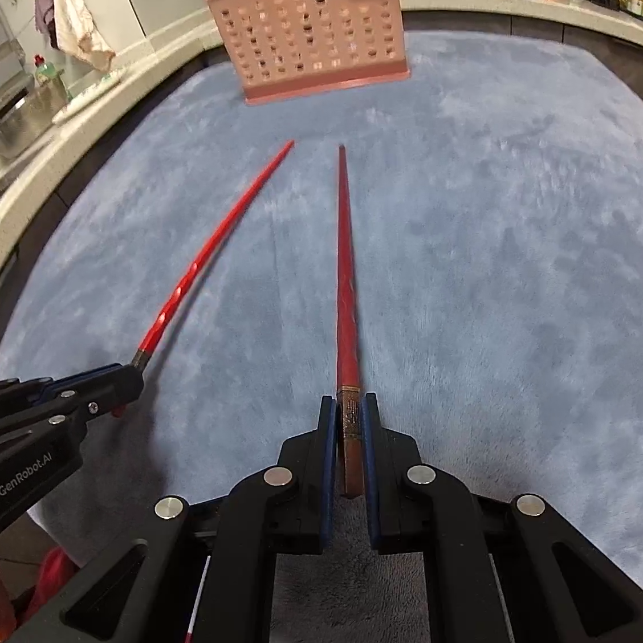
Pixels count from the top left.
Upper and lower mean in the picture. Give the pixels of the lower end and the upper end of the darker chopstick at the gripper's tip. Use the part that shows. (353, 497) and (341, 145)
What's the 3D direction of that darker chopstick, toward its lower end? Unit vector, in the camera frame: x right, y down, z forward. [-0.02, 0.76, -0.65]
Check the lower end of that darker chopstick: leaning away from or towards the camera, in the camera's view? towards
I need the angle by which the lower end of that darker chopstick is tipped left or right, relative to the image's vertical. right by 2°
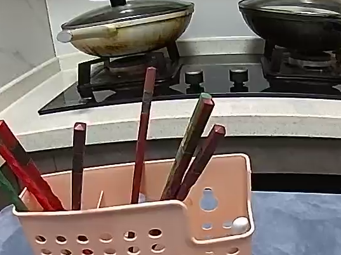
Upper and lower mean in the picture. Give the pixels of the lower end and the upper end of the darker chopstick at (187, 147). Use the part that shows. (166, 201) and (209, 94)
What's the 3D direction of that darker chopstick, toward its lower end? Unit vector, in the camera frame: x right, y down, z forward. [-0.28, 0.81, 0.51]
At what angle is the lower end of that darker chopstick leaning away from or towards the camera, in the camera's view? away by 33°
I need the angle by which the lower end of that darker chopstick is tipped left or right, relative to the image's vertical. left by 22°
